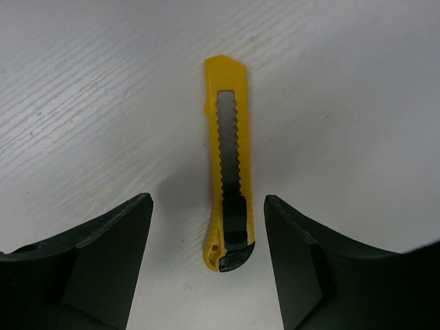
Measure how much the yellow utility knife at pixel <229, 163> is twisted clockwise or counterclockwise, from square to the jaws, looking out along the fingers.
3° counterclockwise
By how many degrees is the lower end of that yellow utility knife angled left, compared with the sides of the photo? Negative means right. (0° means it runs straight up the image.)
-2
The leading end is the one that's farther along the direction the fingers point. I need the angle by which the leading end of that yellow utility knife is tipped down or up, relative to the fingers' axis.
52° up
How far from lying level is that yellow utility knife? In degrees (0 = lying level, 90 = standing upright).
2°
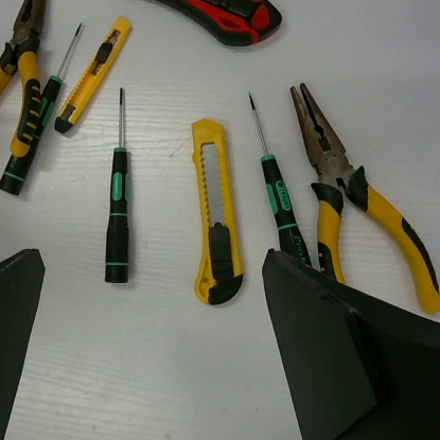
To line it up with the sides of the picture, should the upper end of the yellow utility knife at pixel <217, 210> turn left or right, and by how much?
turn it 4° right
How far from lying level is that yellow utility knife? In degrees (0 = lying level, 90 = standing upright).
2°
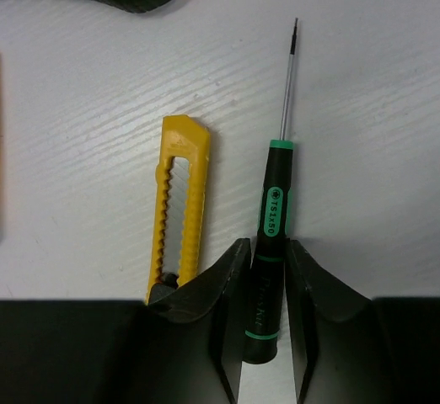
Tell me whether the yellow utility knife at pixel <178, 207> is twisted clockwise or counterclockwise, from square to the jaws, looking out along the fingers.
clockwise
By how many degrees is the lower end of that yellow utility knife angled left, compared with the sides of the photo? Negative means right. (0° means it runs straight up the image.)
5
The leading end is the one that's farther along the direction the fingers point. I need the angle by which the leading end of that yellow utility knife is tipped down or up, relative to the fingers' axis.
54° up
